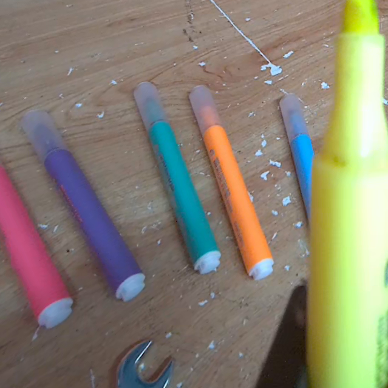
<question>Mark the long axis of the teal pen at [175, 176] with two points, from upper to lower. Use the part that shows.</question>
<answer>[141, 82] and [210, 272]</answer>
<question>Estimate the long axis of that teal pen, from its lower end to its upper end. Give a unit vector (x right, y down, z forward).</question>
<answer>[-0.35, -0.82, 0.44]</answer>
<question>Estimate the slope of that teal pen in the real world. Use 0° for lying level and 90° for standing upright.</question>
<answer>0 degrees</answer>
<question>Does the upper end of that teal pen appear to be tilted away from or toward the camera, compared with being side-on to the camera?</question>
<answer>away</answer>
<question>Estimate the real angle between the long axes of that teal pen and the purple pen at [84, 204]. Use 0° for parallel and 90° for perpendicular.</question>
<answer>13 degrees</answer>
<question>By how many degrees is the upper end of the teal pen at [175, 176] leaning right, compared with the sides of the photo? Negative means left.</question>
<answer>-20</answer>
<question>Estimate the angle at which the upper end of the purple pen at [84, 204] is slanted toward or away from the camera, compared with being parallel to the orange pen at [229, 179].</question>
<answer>2 degrees away</answer>
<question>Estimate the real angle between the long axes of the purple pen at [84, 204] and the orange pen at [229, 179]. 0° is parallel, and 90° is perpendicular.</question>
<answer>17 degrees</answer>
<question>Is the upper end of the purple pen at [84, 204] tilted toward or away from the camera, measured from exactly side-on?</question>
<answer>away</answer>
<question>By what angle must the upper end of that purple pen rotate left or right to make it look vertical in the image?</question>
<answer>turn it 30 degrees right</answer>
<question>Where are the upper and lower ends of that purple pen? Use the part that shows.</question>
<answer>[31, 110] and [136, 295]</answer>
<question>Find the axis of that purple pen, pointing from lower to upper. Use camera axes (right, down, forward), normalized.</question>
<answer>[-0.55, -0.73, 0.41]</answer>
